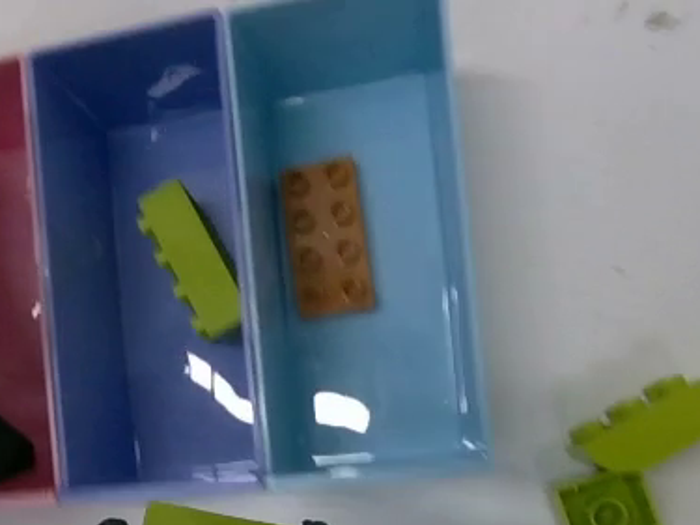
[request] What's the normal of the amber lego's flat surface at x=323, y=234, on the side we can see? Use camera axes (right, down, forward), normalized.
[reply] [0.00, -0.30, -0.96]
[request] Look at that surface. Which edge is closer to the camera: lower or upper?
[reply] Lower.
